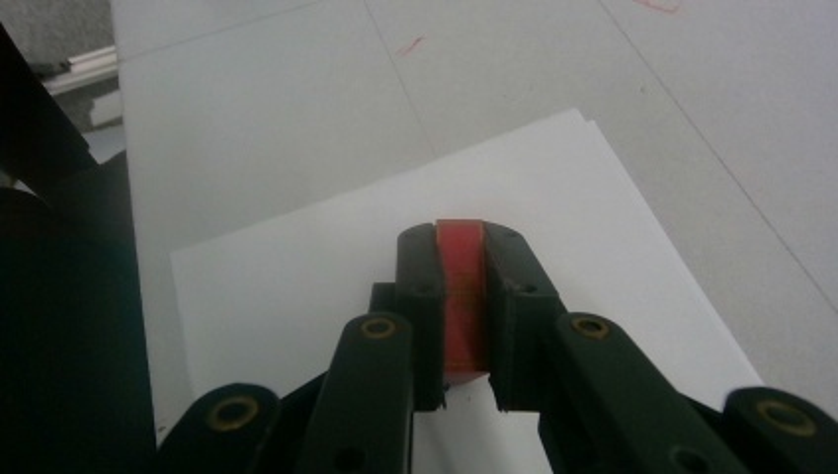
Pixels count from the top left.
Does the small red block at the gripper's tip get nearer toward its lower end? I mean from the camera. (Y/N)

Y

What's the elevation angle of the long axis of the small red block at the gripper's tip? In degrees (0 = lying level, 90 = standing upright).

6 degrees.

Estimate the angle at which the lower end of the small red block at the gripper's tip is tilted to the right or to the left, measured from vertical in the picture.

1 degree to the right.

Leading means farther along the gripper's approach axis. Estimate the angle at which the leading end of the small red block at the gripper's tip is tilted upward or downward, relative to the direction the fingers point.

43 degrees upward.

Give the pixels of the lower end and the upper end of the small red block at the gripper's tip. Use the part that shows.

466,382 and 463,219

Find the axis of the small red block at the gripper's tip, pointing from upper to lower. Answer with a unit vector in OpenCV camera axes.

[-0.04, 0.88, -0.48]

